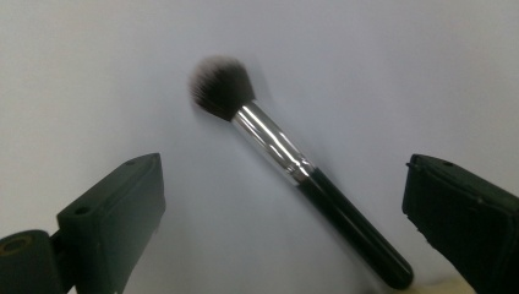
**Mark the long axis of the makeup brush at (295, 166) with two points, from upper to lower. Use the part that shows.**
(198, 64) and (409, 285)

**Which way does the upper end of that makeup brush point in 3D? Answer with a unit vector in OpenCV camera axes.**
x=-0.69, y=-0.72, z=0.02

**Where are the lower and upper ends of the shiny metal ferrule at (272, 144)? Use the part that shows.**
(306, 178) and (239, 110)

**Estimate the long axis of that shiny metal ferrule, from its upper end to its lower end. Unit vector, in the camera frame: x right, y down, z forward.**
x=0.70, y=0.72, z=-0.04

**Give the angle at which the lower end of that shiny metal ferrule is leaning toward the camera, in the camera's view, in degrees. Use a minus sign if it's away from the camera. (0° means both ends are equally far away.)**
1

